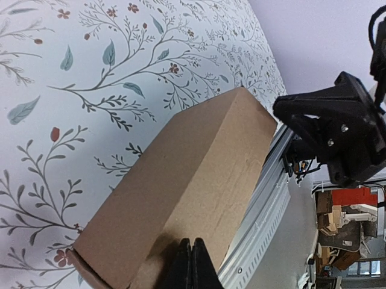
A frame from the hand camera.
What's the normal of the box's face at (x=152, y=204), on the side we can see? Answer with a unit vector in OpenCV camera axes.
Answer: [-0.55, -0.72, -0.41]
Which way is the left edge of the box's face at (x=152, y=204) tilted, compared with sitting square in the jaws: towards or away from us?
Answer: Away
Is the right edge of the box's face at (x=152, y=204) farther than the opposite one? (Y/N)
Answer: N
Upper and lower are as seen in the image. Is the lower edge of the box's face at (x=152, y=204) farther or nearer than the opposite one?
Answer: Nearer
